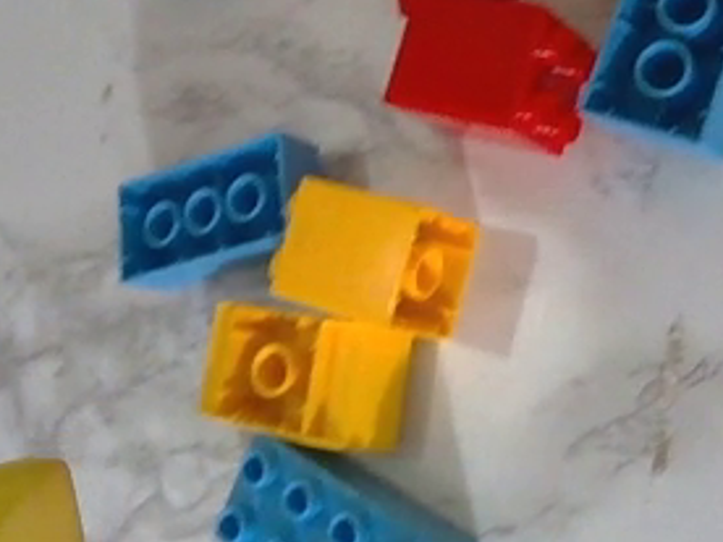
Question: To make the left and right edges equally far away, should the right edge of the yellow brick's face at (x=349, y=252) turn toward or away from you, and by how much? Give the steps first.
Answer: Normal (right, down, forward): x=-0.55, y=-0.14, z=-0.82
Result: Turn it away from me by 35 deg

